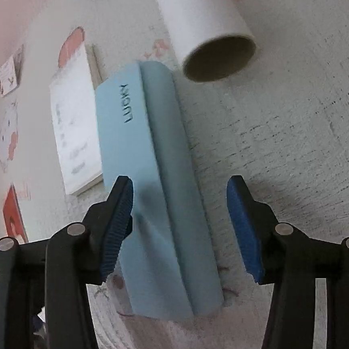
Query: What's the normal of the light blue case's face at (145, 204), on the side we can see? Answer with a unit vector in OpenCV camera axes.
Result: (-0.59, 0.01, -0.81)
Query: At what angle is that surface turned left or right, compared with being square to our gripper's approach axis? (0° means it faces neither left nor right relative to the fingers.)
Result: Left by 38 degrees
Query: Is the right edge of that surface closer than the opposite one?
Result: Yep
